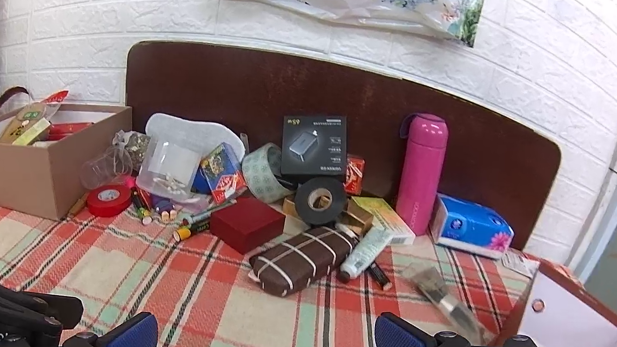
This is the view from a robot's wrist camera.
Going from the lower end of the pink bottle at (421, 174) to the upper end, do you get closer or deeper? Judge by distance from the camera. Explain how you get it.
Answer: Ends: upper (429, 114); lower (409, 233)
Axis, lower to upper (right, down, forward): [0.05, -0.94, -0.32]
Result: closer
